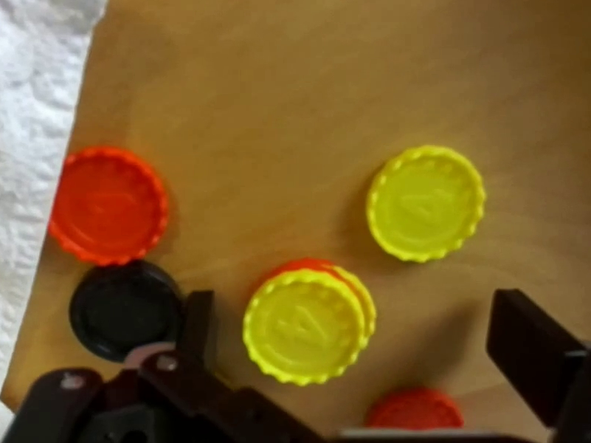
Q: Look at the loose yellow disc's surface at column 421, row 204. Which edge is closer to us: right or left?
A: Left.
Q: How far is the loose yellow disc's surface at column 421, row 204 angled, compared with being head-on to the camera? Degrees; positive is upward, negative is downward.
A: -21
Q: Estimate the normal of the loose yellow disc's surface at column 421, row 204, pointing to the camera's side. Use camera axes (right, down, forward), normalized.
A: x=0.10, y=0.37, z=-0.92
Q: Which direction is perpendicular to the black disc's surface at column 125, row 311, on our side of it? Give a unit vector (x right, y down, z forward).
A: x=0.11, y=0.42, z=-0.90
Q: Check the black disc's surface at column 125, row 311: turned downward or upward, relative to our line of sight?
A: Down.
